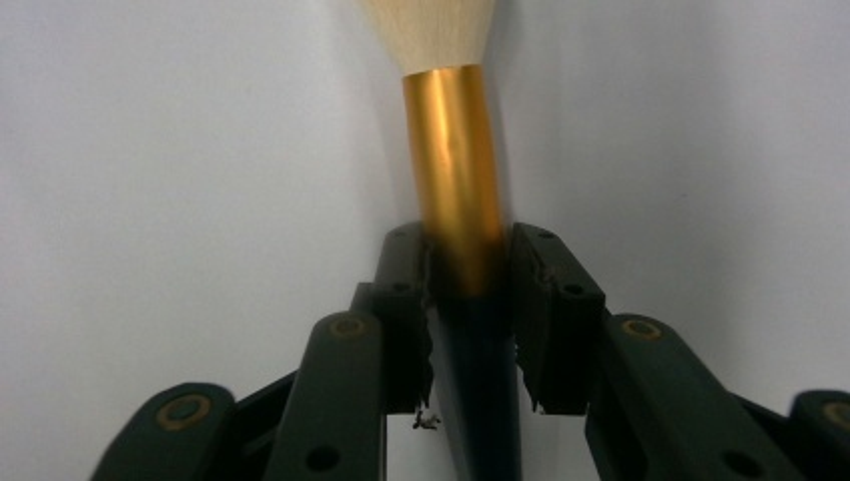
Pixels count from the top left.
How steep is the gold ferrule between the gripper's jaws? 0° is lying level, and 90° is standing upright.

1 deg

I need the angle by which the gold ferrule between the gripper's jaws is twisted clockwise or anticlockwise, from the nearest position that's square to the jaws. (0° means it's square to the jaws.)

anticlockwise by 11 deg

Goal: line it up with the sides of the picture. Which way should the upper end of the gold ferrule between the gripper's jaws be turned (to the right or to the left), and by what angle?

turn it to the right by 9 deg

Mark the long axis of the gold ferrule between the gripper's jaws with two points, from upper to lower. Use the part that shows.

(439, 68) and (477, 294)

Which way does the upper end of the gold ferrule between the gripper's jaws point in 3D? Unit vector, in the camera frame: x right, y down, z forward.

(-0.18, -0.97, -0.19)

